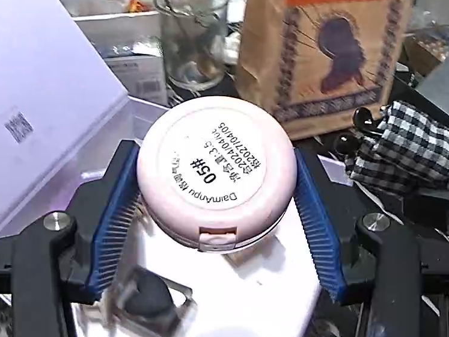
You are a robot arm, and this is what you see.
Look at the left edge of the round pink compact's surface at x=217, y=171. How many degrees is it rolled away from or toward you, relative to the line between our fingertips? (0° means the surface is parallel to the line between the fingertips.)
Toward me by 1°.

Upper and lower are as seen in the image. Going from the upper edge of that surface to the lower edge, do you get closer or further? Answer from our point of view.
Closer.

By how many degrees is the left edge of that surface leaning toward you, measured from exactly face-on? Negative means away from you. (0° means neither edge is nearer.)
3

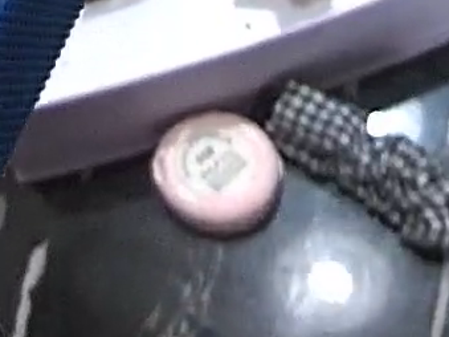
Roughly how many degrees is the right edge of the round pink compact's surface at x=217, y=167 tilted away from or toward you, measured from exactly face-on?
Toward me by 5°.

